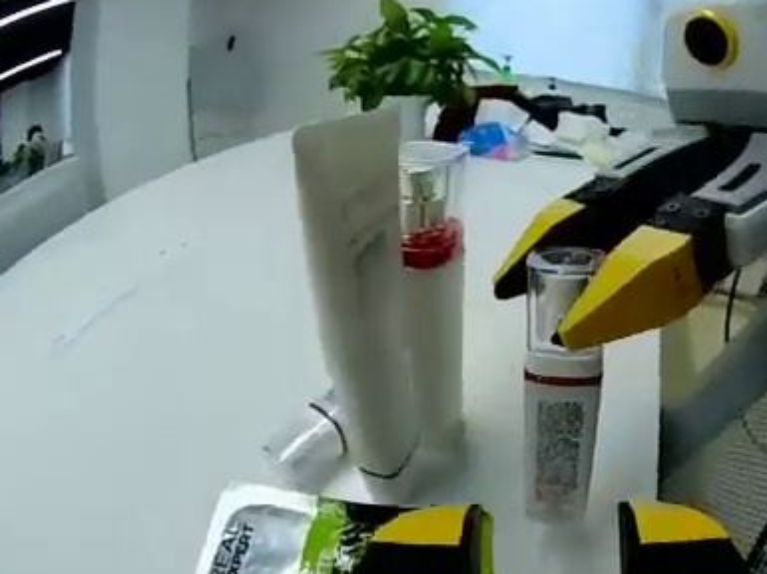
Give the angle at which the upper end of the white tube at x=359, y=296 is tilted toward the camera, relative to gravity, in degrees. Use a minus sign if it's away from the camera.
-3
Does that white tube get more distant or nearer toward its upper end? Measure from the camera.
Nearer
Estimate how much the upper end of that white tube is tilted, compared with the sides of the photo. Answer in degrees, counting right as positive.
-9
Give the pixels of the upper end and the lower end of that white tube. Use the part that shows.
x=343, y=114 and x=398, y=476
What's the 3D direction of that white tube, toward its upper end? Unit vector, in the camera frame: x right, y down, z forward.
x=-0.11, y=-0.88, z=-0.46
